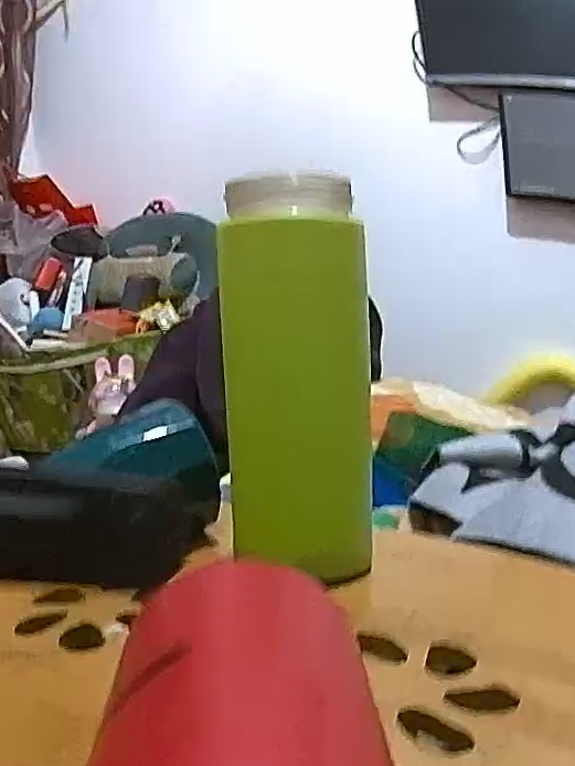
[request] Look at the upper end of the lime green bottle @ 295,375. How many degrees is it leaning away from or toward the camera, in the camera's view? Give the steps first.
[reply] Ends: upper 283,173; lower 302,582
Axis, lower to upper (right, down, forward): x=-0.04, y=-0.99, z=-0.10
Result: Toward the camera by 6°.
